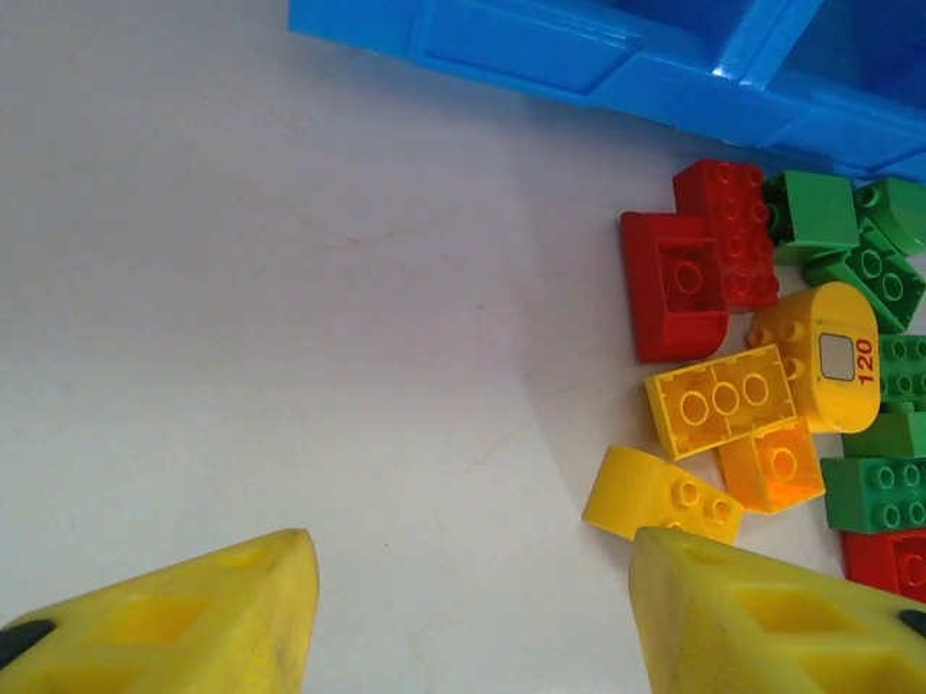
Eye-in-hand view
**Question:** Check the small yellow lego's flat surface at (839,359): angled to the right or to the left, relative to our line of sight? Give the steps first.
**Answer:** Normal (right, down, forward): x=0.32, y=-0.16, z=-0.93
Result: Right.

